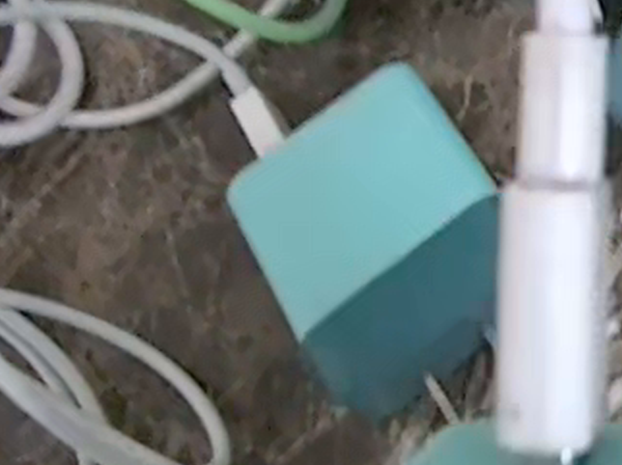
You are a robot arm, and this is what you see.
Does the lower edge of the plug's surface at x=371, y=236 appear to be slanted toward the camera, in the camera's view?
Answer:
Yes.
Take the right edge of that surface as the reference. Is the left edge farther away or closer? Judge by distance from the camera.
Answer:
Farther away.
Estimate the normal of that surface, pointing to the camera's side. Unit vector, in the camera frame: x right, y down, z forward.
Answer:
(-0.37, -0.26, -0.89)
